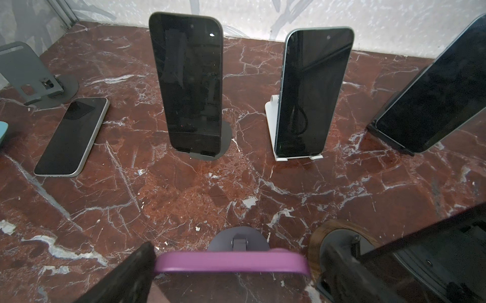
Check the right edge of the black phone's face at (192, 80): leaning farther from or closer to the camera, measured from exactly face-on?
Closer.
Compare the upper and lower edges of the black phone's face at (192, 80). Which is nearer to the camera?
Upper.
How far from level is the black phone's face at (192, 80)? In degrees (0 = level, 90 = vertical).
65°.
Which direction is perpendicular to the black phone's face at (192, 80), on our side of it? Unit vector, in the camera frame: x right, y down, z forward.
(-0.11, 0.59, -0.80)
